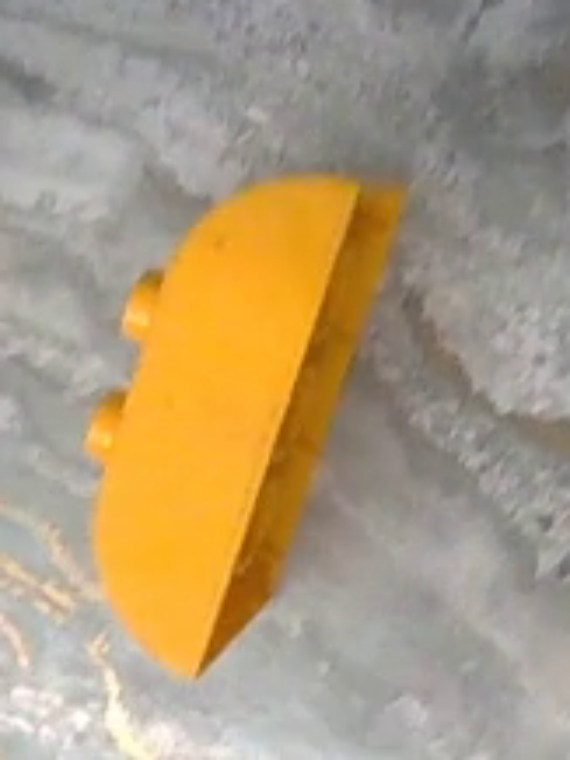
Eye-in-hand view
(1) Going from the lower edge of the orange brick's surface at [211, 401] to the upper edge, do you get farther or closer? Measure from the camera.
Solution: closer
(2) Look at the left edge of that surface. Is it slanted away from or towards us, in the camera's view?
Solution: away
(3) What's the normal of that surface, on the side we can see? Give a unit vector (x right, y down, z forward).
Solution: [-0.28, 0.15, -0.95]
